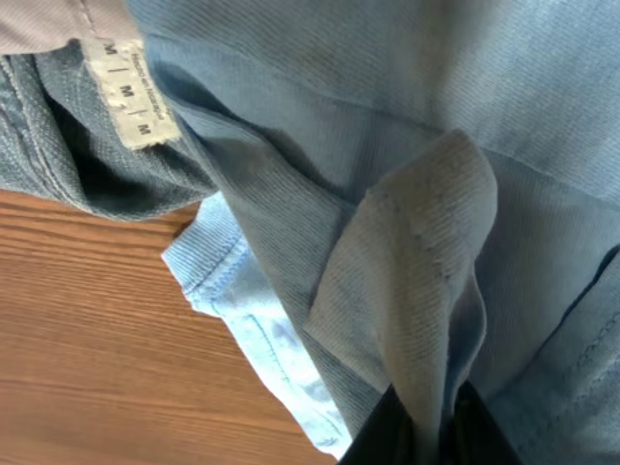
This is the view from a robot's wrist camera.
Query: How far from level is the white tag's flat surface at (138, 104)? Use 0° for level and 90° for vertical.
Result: 28°
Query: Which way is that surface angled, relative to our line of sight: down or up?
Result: down
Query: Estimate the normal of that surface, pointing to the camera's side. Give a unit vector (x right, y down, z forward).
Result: [0.11, 0.63, -0.77]
